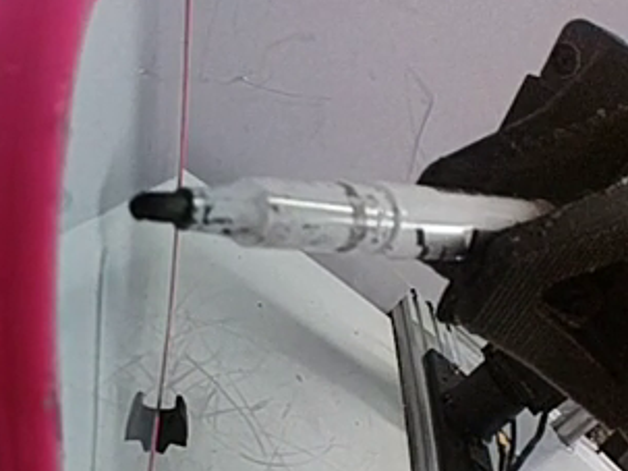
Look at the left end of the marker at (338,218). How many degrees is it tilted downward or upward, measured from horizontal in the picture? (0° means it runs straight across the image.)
Upward by 3 deg
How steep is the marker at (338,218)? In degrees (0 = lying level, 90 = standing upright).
15 deg
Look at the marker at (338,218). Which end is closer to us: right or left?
The left end
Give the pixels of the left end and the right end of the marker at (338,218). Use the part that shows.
(129,210) and (547,232)
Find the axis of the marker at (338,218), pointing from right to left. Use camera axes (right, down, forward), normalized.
x=-0.79, y=-0.02, z=-0.62
